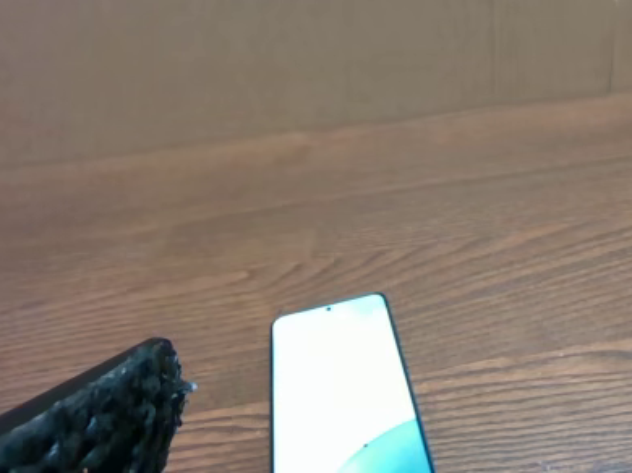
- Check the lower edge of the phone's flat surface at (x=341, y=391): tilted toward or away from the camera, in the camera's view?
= Toward the camera.
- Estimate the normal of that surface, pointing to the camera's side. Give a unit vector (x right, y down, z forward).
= x=-0.20, y=-0.81, z=-0.55
